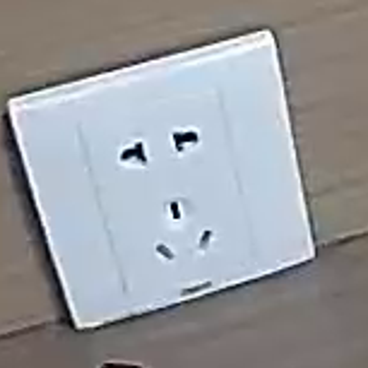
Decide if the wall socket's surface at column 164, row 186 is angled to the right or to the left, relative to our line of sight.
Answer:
Right
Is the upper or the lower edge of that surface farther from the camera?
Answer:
Lower
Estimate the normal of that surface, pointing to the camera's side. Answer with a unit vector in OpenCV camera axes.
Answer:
(0.20, 0.50, -0.84)
